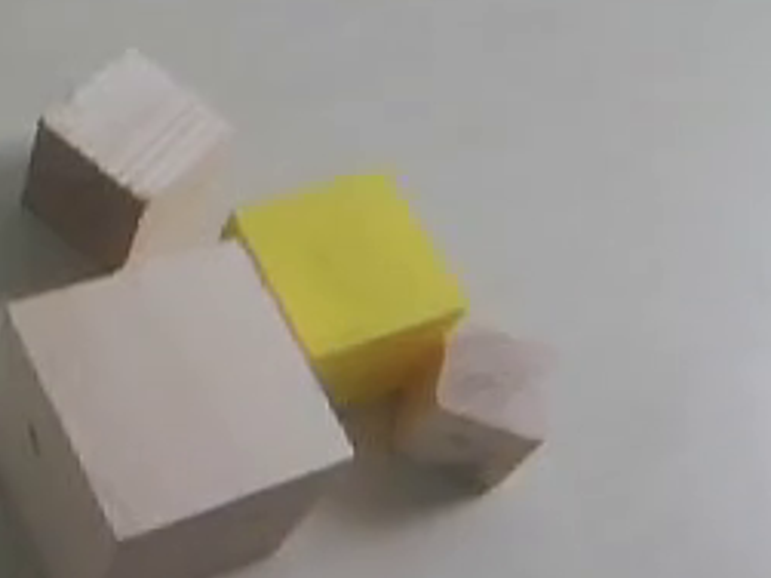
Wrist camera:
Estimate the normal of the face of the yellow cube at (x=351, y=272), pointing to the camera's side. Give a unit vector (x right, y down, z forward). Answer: (0.34, -0.51, -0.79)
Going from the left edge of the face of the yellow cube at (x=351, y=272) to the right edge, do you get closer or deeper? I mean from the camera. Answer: deeper
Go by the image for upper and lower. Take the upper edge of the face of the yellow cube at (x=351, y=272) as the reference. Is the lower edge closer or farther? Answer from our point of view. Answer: closer
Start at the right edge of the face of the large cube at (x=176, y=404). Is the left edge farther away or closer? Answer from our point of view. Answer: closer
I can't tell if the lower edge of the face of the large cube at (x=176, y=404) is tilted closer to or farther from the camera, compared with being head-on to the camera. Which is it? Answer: closer
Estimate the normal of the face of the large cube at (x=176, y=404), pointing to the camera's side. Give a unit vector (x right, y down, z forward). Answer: (0.34, -0.51, -0.79)
